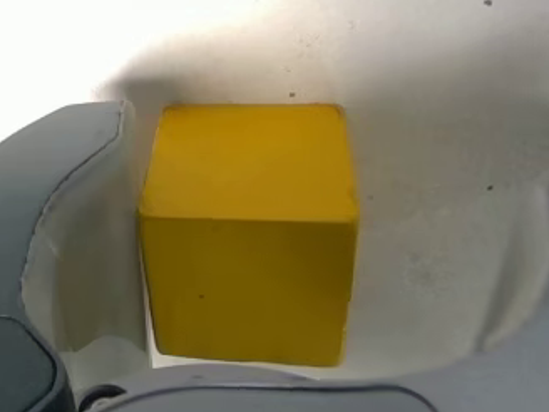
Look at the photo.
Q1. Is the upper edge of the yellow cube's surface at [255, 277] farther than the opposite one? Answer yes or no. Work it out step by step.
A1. Normal (right, down, forward): [-0.01, 0.56, -0.83]
Result: no

